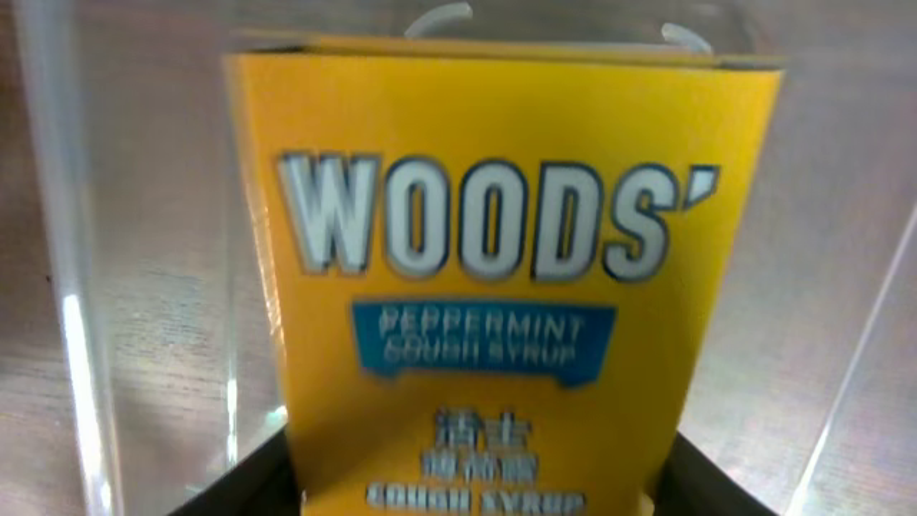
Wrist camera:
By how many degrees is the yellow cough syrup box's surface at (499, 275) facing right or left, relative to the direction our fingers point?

1° left

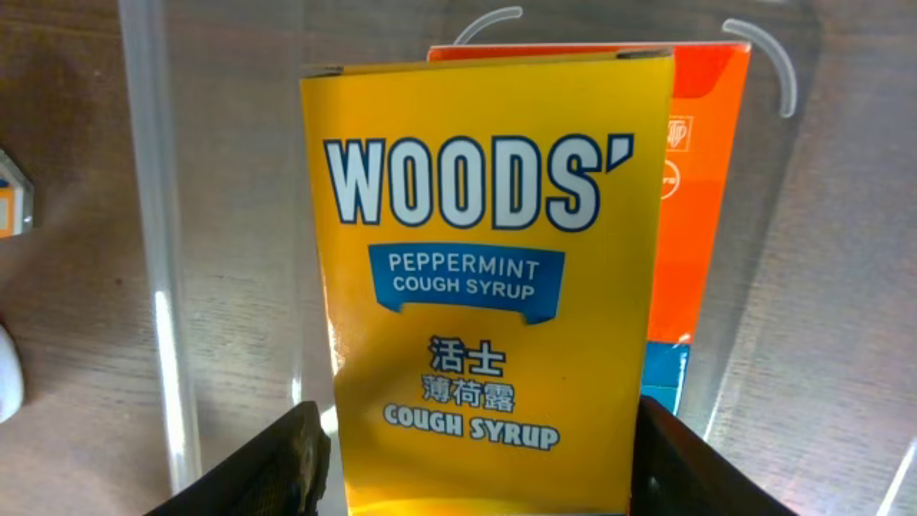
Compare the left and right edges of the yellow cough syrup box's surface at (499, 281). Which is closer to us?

Right

